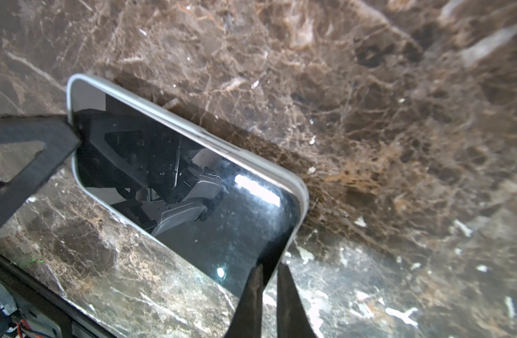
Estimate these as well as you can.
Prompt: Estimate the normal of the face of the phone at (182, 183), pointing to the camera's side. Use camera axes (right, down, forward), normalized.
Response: x=-0.38, y=0.27, z=-0.89

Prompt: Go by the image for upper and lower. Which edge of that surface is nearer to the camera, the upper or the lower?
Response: The upper edge

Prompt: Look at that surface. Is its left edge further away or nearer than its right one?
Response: Further away

